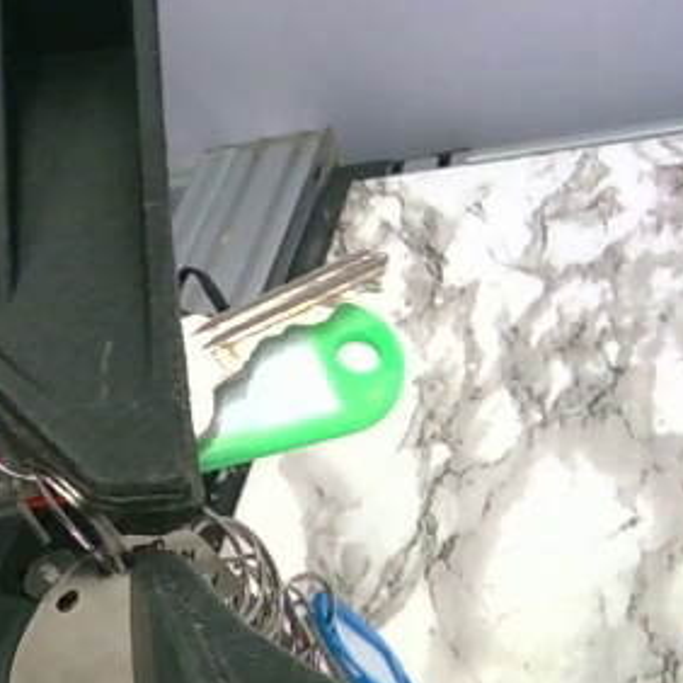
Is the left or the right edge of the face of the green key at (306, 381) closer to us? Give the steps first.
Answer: Normal (right, down, forward): x=0.20, y=-0.40, z=-0.89
Result: the left edge
